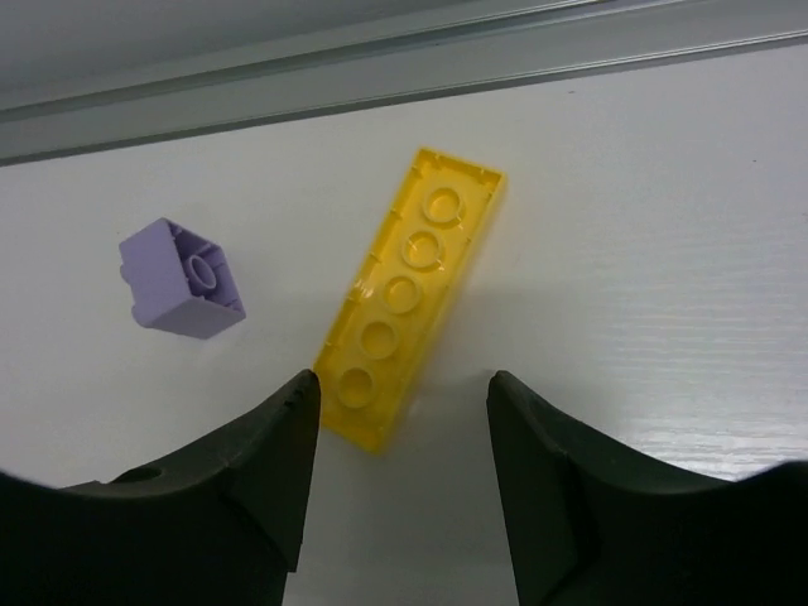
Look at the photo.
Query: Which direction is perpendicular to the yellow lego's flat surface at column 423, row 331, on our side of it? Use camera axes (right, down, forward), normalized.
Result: (-0.26, -0.24, -0.94)
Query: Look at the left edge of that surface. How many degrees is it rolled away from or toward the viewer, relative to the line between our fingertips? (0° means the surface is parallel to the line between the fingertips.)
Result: away by 14°
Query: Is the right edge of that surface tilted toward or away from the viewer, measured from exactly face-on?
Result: toward
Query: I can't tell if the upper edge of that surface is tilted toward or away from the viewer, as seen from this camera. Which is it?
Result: away
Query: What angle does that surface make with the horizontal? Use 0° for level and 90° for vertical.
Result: 1°
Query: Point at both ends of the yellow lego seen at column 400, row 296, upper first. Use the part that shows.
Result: column 464, row 156 and column 336, row 436
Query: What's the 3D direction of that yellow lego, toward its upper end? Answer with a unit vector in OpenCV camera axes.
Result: (0.41, -0.90, 0.11)
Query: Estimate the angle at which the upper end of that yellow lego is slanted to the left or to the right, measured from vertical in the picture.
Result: right by 25°
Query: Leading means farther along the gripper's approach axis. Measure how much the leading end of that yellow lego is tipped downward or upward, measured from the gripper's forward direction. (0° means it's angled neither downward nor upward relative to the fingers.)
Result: up by 35°
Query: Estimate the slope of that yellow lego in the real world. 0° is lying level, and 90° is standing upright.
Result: 0°
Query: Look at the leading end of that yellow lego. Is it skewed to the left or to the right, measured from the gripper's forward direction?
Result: right
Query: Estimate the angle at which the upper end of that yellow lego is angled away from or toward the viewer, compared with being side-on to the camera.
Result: away by 8°
